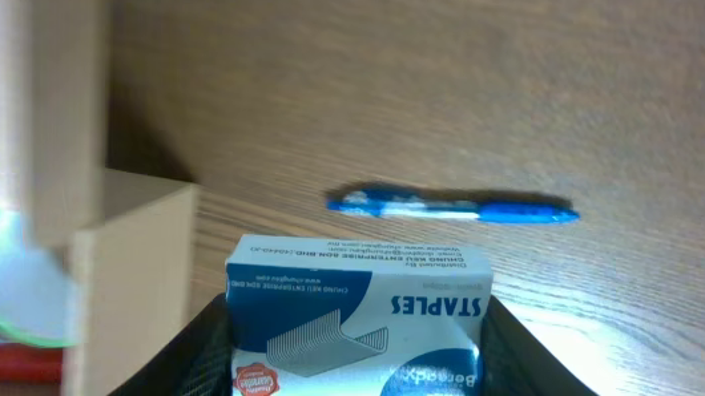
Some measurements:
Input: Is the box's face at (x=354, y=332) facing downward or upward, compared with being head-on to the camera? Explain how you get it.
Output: Normal (right, down, forward): x=-0.02, y=0.22, z=-0.98
Result: downward
